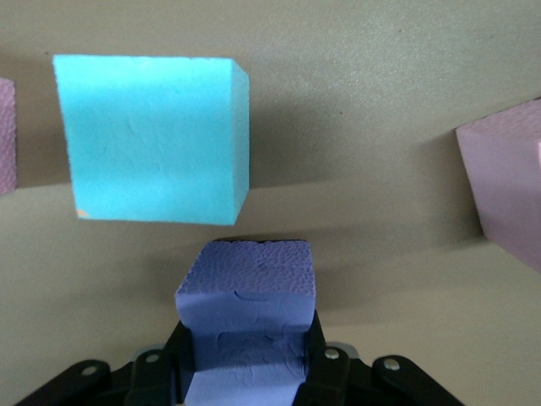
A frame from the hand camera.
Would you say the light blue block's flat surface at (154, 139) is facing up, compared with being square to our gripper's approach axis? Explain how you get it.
Normal (right, down, forward): (-0.06, 0.26, -0.96)
Fingers: (0.00, -0.11, 0.99)
Result: Nope
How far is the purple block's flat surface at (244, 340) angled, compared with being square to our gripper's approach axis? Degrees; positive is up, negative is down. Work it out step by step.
Normal (right, down, forward): (-0.03, 0.22, -0.98)
Fingers: (0.00, -0.11, 0.99)
Result: -6
